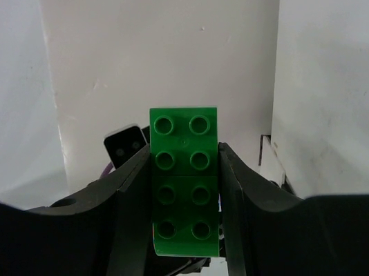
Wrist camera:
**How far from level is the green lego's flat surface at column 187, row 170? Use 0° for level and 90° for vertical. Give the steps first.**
Normal (right, down, forward): [-0.17, 0.03, -0.98]
Up: [-1.00, 0.00, 0.07]
Result: 84 degrees

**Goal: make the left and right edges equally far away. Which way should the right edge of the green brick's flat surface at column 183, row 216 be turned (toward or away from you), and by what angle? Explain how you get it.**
Normal (right, down, forward): [-0.13, 0.06, -0.99]
Result: Turn it away from me by 8 degrees

